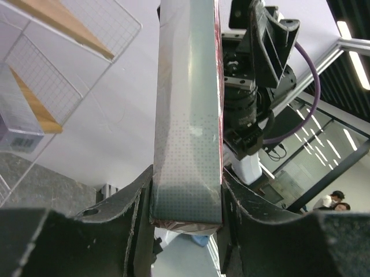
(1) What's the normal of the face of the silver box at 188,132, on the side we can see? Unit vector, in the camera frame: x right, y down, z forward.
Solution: (-0.12, -0.34, -0.93)
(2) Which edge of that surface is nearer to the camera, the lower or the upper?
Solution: The lower edge
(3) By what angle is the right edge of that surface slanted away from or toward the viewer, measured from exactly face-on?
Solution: 7 deg toward the viewer
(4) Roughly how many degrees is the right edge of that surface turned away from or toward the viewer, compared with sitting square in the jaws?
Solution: 6 deg toward the viewer
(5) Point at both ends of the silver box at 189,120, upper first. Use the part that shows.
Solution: 189,0 and 189,232
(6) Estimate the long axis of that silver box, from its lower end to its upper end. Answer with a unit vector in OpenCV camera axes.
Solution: (0.01, -0.94, 0.35)
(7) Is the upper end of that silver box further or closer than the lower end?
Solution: Further
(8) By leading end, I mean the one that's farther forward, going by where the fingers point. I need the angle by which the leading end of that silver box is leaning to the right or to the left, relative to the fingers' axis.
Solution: 0 deg
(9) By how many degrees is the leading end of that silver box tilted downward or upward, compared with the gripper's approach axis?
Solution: 19 deg upward
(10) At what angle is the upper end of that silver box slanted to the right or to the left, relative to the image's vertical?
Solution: 0 deg
